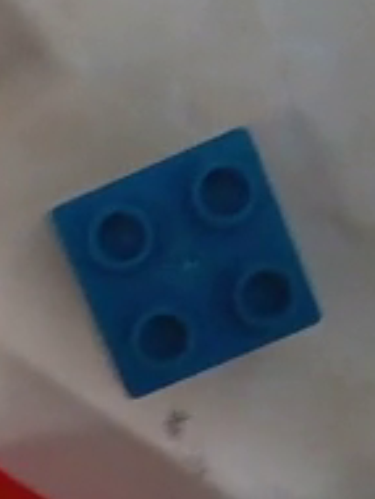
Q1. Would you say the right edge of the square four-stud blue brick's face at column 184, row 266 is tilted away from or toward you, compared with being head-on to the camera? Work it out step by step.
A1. Normal (right, down, forward): (0.18, -0.01, -0.98)
Result: Away from me.

